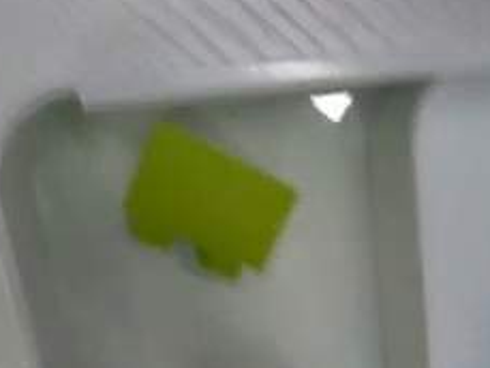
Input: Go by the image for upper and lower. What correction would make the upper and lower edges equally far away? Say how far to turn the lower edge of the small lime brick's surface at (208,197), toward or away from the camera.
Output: turn it toward the camera by 5°
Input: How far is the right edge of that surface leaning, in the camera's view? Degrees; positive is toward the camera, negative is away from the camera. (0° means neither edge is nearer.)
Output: 5
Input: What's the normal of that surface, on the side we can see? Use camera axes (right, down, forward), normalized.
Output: [-0.04, 0.08, -1.00]
